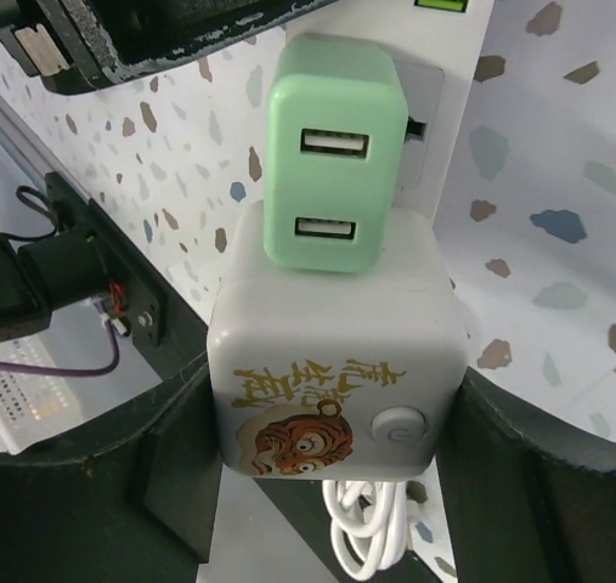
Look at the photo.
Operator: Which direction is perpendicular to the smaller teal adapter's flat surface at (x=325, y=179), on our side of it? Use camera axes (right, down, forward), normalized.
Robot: x=-0.06, y=0.55, z=-0.83
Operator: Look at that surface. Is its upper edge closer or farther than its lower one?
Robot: Closer
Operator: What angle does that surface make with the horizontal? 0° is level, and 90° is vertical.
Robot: 40°
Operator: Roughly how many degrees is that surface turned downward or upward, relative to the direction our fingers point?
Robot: 16° upward
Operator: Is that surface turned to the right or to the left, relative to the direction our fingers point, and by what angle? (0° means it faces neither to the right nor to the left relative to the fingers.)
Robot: 1° to the left
